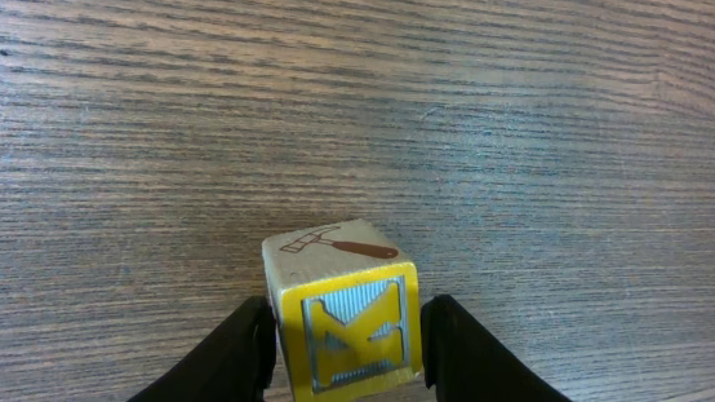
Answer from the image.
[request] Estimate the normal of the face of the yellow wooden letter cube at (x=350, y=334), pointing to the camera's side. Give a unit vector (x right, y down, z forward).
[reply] (0.25, 0.19, -0.95)
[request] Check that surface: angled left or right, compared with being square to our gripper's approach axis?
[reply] right
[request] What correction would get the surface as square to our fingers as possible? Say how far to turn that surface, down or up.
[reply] turn it down by 19°
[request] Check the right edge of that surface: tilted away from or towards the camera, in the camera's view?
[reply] away
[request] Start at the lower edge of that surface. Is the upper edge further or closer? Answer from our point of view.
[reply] closer
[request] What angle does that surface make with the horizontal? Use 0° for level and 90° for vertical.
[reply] 5°
